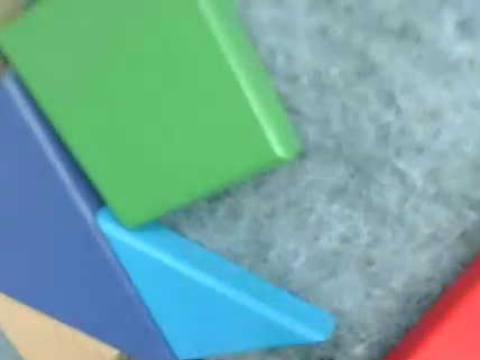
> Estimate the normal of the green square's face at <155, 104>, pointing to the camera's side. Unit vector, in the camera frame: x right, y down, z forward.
x=-0.34, y=0.33, z=-0.88
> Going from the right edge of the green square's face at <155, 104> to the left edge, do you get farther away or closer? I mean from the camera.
Farther away
